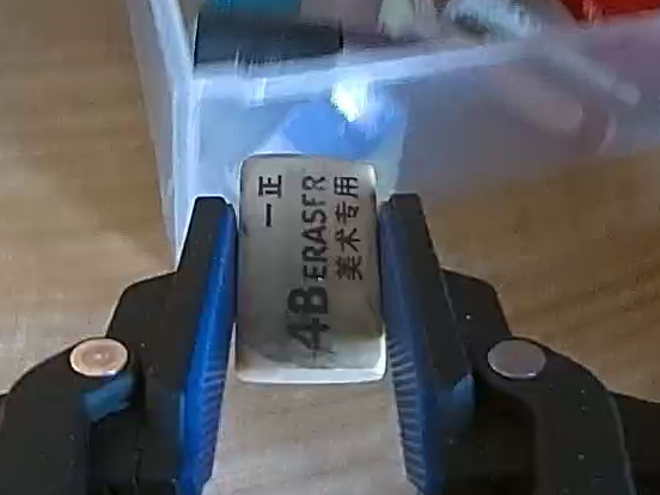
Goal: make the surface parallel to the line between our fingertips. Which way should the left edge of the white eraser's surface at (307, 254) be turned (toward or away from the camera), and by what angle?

turn it 1° toward the camera

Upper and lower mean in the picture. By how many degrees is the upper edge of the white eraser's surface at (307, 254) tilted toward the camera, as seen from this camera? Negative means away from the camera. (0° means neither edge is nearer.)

-19

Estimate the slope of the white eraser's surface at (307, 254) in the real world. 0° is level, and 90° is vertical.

14°

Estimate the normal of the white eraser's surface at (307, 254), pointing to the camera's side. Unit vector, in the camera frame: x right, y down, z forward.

[0.02, -0.34, -0.94]

